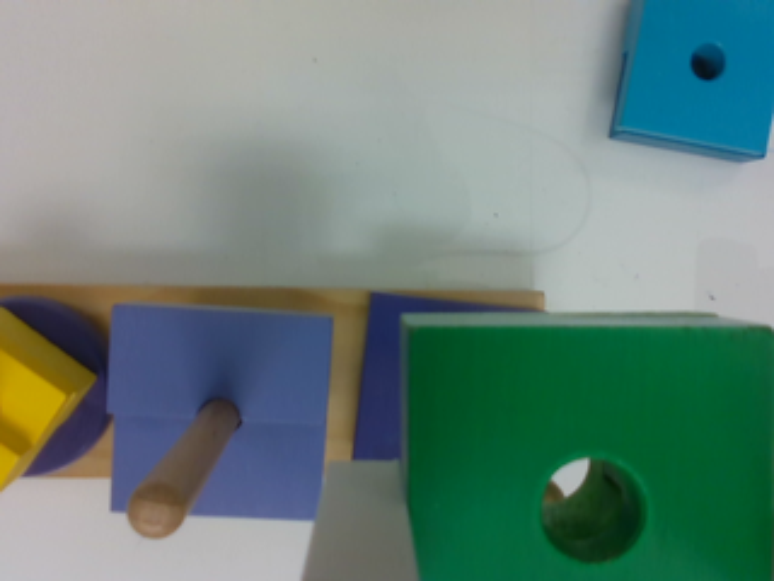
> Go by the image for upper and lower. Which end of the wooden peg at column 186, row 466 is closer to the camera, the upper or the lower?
lower
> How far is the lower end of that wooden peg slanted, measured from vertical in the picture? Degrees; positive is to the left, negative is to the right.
34
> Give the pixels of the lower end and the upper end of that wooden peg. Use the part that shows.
column 139, row 533 and column 229, row 402
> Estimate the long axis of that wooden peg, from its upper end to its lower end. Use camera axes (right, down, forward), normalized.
x=0.04, y=0.09, z=-0.99
